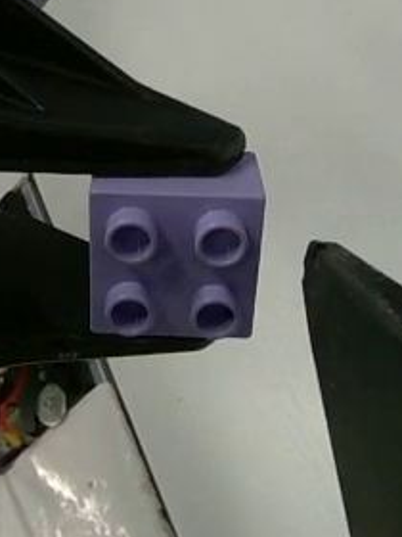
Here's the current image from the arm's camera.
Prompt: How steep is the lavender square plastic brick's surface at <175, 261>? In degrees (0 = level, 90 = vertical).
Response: 55°.

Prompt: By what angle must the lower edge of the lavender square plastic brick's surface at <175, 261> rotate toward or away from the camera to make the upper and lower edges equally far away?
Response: Turn it 33° toward the camera.

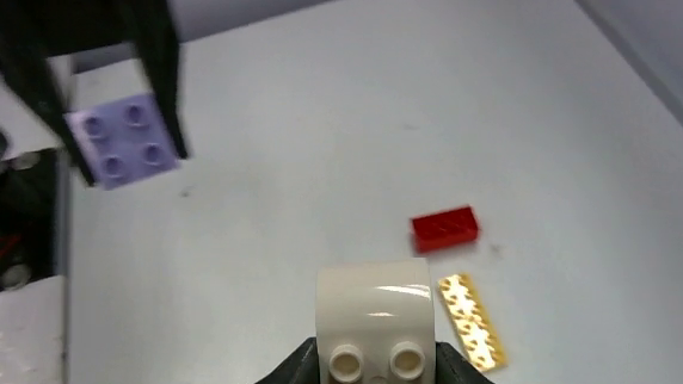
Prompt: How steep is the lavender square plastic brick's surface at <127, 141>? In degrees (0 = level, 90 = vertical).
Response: 43°.

